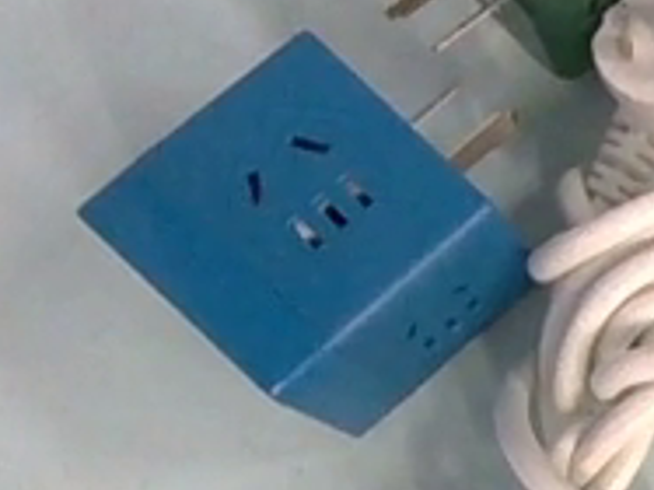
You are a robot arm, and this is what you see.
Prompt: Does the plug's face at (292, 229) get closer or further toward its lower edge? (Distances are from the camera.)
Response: Closer.

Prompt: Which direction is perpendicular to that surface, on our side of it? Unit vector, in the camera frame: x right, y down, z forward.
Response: [-0.28, -0.27, -0.92]

